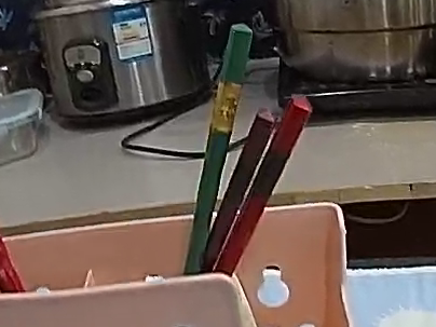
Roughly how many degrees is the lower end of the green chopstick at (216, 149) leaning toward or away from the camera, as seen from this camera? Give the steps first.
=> Ends: lower (191, 275); upper (243, 24)
Axis, upper to lower (right, down, forward): (-0.19, 0.91, 0.37)
Result: 21 deg away from the camera
